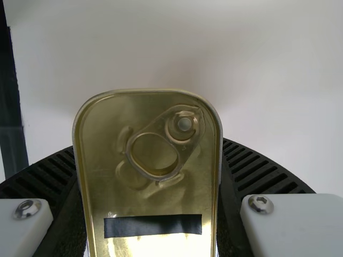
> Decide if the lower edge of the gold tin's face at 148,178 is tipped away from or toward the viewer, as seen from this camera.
away from the viewer
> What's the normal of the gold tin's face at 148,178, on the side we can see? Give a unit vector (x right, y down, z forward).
[0.03, 0.15, -0.99]
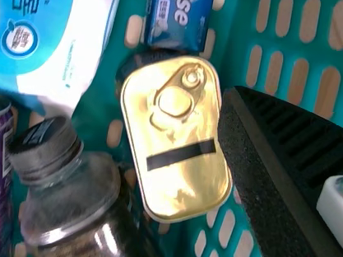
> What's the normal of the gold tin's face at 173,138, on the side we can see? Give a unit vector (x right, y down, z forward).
[0.29, 0.39, -0.87]
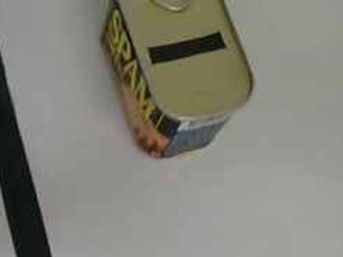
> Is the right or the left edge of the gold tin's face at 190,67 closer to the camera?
the left edge
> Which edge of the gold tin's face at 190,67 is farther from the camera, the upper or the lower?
the upper edge
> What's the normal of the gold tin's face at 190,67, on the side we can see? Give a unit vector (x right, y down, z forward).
[0.28, -0.43, -0.86]
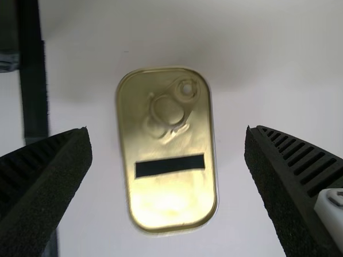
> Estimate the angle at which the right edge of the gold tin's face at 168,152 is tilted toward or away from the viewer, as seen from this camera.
5° away from the viewer
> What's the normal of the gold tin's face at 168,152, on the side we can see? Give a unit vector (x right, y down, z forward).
[0.10, 0.11, -0.99]
